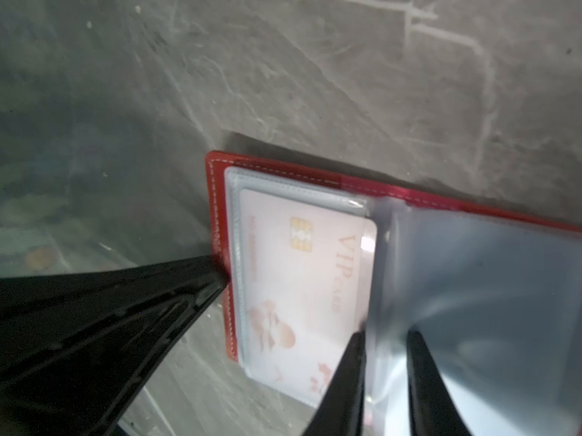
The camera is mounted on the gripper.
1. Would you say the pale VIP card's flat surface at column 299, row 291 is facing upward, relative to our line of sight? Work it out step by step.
Normal (right, down, forward): [-0.61, 0.28, -0.74]
Result: No
